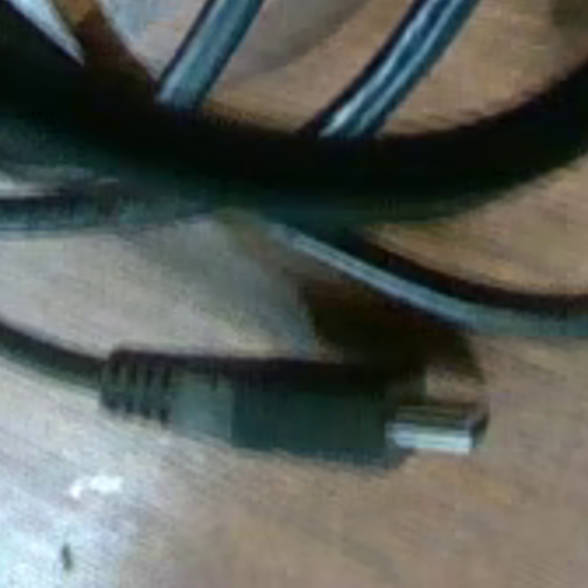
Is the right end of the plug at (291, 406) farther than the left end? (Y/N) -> N
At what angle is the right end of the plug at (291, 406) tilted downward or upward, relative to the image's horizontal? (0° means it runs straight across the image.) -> 7° downward
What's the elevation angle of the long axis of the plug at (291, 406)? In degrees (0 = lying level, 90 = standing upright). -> 6°
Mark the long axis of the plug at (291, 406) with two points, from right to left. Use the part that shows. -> (484, 430) and (101, 383)
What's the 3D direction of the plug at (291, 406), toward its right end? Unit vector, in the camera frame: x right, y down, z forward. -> (0.92, 0.07, -0.39)
